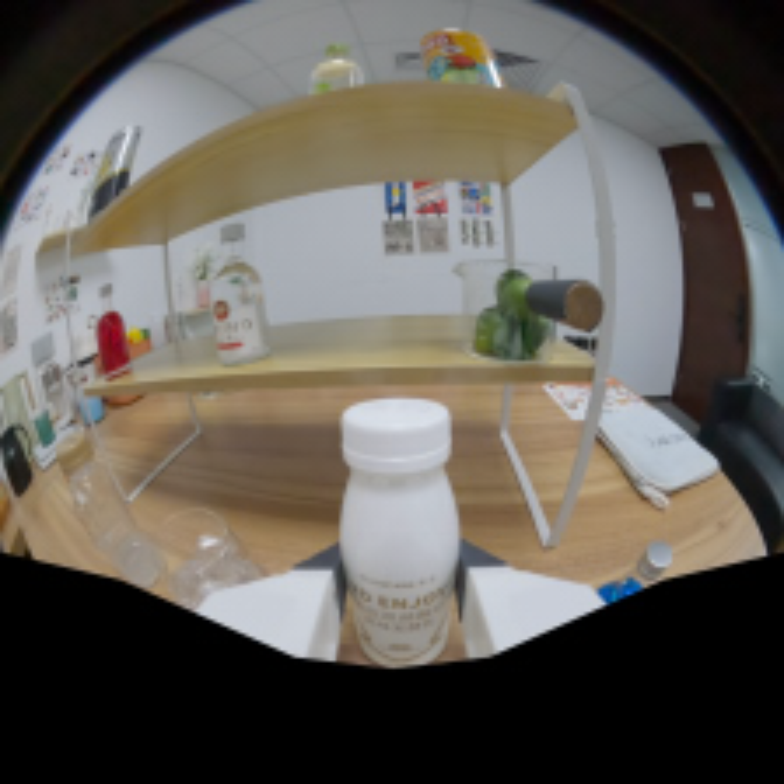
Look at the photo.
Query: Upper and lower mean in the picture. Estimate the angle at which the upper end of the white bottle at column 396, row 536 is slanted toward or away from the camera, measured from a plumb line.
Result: 13° away
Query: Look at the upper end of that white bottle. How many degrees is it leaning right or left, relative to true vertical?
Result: 1° right
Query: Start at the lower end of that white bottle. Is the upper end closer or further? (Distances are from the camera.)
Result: Closer
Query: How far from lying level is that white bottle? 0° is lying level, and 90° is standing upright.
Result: 77°
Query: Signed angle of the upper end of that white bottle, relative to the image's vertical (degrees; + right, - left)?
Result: -3
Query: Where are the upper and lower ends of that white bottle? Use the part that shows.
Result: column 389, row 399 and column 404, row 666
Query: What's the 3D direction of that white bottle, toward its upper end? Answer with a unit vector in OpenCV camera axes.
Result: x=-0.05, y=-0.99, z=-0.14
